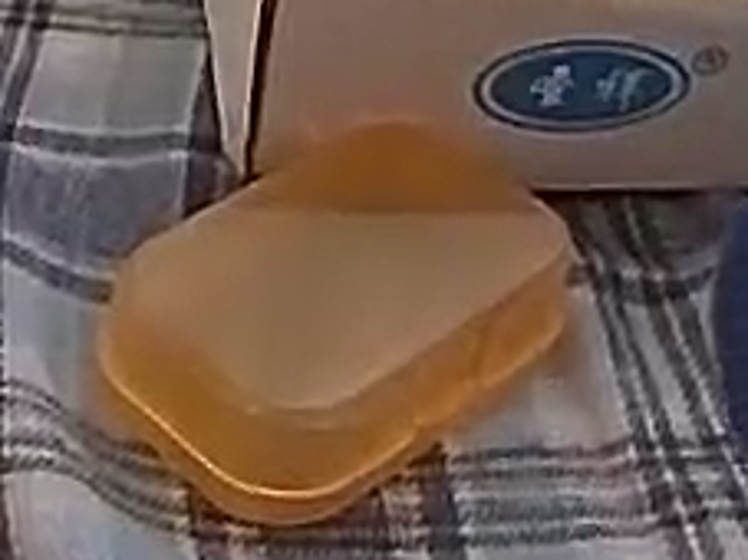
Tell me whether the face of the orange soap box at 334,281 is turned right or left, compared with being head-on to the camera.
Right.
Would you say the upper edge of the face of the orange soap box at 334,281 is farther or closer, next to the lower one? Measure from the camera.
Farther.
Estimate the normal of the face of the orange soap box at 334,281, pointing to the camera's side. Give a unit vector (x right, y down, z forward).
(0.20, -0.70, -0.68)
